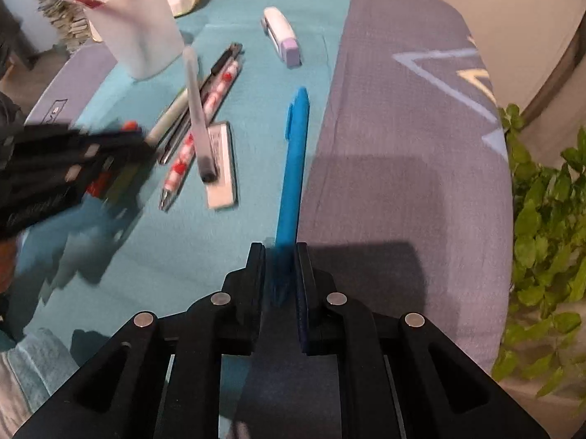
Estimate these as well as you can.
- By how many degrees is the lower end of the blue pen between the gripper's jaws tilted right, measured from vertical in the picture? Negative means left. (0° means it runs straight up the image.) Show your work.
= Ends: lower column 277, row 305; upper column 303, row 87
Result: -7
